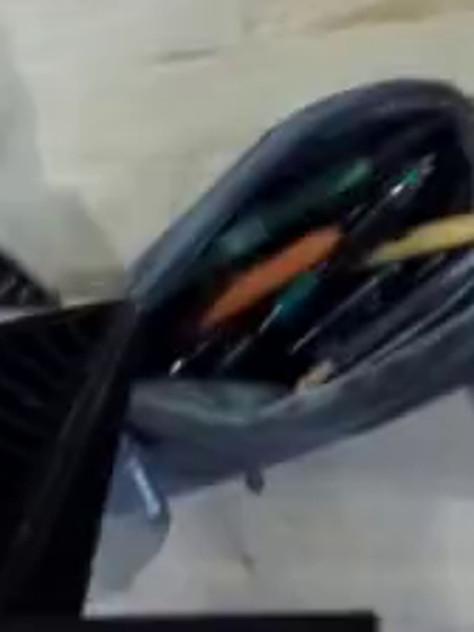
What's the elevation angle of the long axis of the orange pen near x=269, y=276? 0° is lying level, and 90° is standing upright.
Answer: 2°
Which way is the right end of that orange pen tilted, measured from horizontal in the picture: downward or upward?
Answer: up
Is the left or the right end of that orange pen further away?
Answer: left
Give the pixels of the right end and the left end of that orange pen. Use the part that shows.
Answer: x=340, y=229 and x=198, y=323
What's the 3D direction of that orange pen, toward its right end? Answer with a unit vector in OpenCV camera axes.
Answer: [0.77, -0.51, -0.39]
